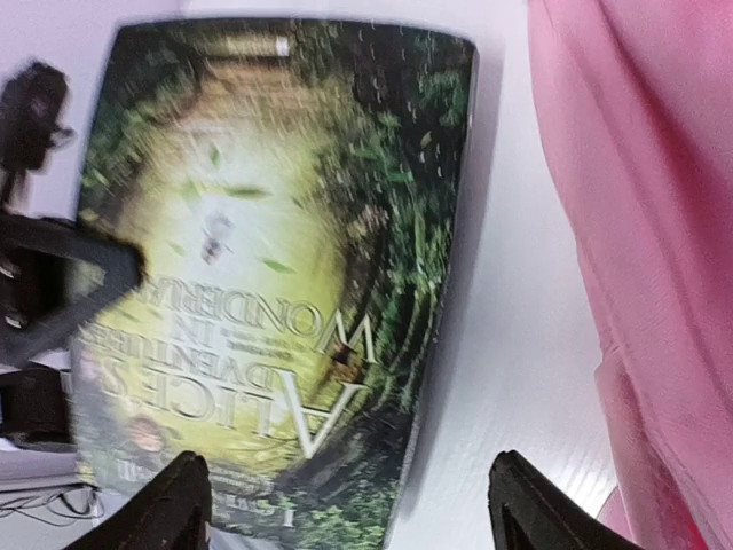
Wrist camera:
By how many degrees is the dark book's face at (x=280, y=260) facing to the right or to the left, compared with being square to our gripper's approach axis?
To the left by 4°
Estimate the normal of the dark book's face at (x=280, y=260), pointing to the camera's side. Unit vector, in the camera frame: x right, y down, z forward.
[-0.05, 0.08, -1.00]
